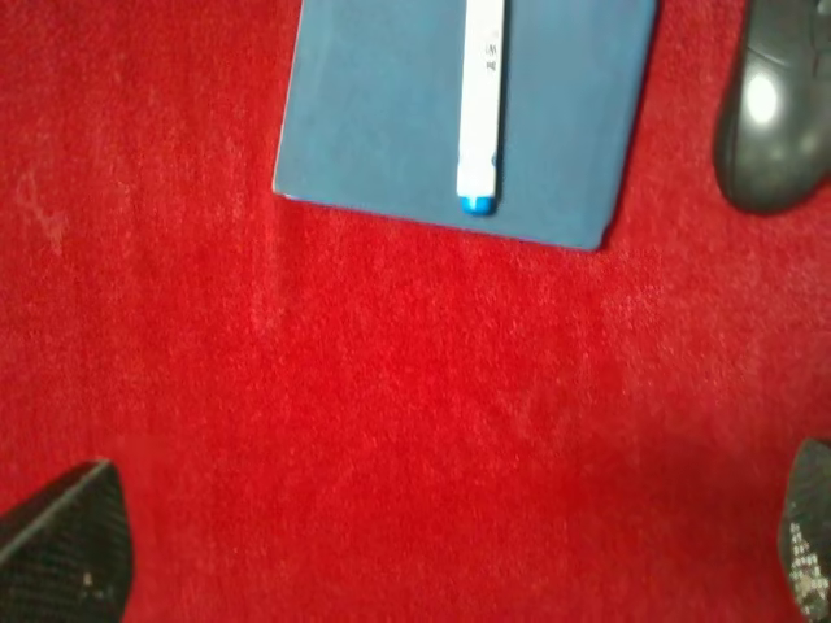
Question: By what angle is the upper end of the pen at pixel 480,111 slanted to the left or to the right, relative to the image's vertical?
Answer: right by 3 deg

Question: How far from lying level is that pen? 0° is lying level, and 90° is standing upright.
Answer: 1 deg

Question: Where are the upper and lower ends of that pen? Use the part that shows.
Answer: 487,0 and 474,214

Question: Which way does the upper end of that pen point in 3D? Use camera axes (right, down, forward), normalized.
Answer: x=0.05, y=-1.00, z=-0.08

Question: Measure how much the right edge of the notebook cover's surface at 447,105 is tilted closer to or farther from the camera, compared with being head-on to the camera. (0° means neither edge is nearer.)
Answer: 0 deg

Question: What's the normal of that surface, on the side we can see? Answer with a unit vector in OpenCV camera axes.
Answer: x=-0.03, y=0.07, z=-1.00

